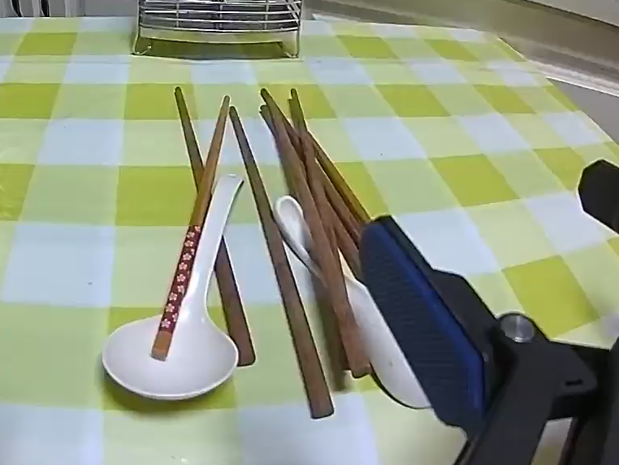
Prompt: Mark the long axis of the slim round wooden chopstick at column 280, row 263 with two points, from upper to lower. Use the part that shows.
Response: column 231, row 108 and column 323, row 417

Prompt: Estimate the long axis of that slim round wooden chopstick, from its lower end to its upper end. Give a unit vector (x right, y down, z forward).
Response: [-0.28, -0.70, 0.65]

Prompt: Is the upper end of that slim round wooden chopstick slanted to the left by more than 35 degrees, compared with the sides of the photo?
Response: No

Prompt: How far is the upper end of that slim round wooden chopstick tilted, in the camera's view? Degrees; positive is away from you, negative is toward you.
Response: 44

